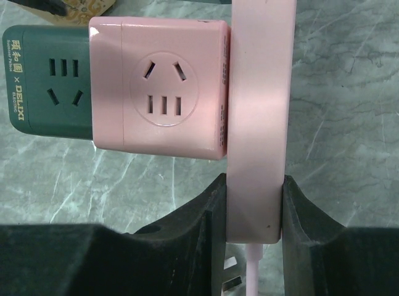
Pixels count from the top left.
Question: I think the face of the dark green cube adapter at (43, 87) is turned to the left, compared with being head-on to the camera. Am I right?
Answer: Yes.

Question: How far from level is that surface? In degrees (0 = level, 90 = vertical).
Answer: 10°.

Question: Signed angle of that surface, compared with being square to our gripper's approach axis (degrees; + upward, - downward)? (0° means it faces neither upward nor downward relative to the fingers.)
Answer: 43

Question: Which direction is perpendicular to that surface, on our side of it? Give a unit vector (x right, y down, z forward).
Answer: (-0.34, 0.12, -0.93)

